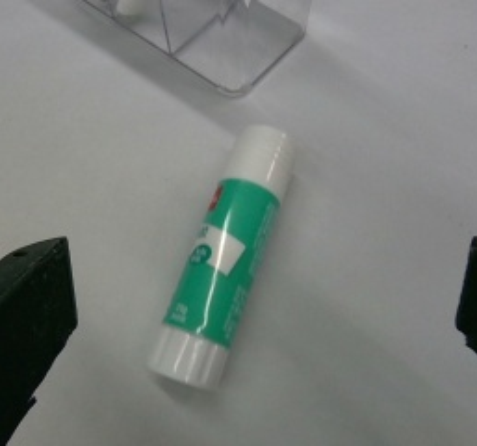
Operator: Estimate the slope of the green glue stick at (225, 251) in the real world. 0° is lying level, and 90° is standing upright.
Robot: 1°.
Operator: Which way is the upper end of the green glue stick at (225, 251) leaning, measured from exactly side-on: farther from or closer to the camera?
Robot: Farther from the camera.
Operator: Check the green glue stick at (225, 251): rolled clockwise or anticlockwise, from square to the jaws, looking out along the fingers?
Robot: Clockwise.
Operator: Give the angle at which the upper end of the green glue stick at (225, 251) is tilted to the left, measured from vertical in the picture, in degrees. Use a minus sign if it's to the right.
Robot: -20
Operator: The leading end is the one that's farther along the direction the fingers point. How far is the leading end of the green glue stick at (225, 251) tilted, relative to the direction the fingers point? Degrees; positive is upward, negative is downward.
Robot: 50
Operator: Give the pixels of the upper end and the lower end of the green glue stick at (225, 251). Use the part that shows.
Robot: (270, 127) and (179, 381)
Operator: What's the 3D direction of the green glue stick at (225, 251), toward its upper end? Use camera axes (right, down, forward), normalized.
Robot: x=0.31, y=-0.88, z=0.36
